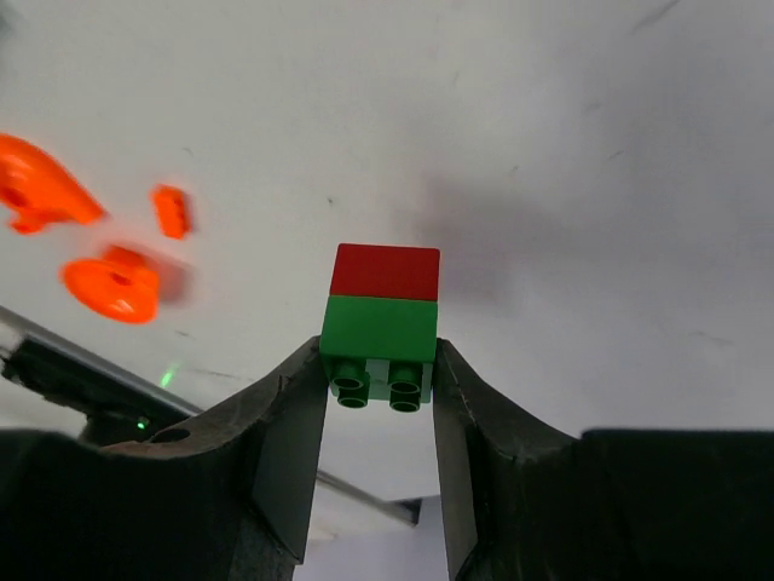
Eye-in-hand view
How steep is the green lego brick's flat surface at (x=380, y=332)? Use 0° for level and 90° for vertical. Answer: 81 deg
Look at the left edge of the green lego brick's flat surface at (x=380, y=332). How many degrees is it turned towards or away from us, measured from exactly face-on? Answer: 3 deg away
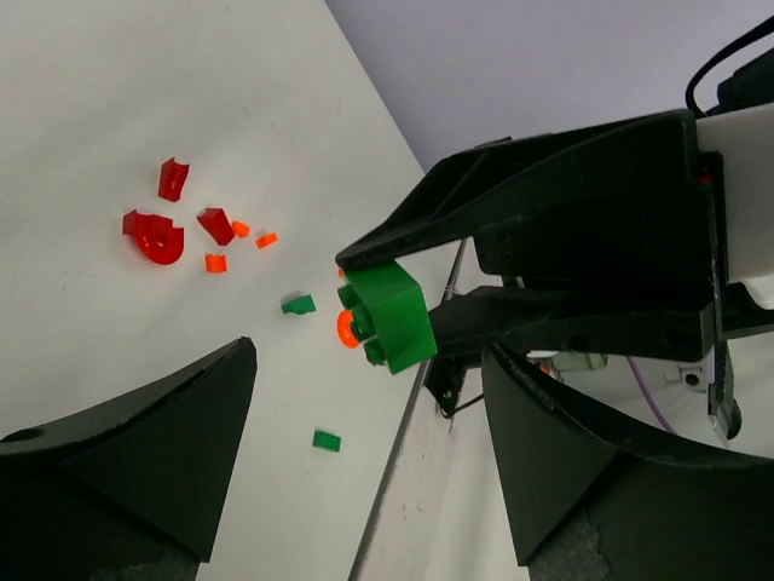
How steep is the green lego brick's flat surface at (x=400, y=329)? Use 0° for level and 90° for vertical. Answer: 57 deg
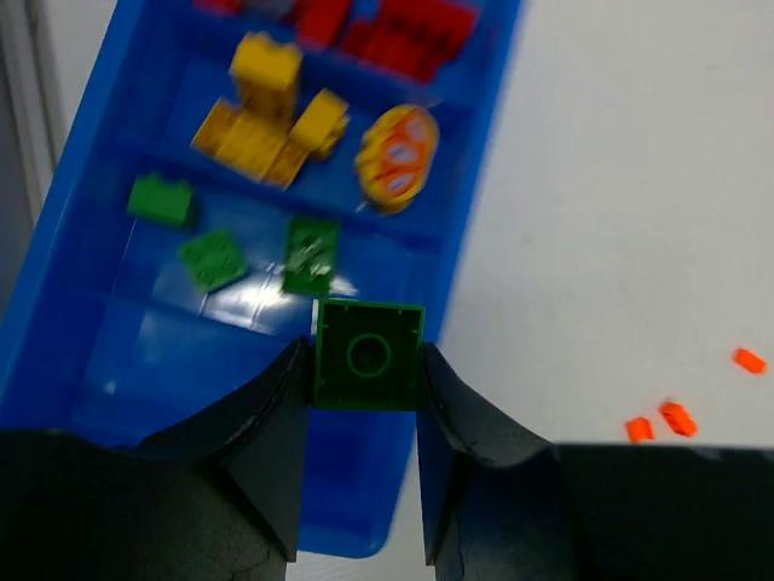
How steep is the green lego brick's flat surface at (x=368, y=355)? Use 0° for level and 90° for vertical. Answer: 3 deg
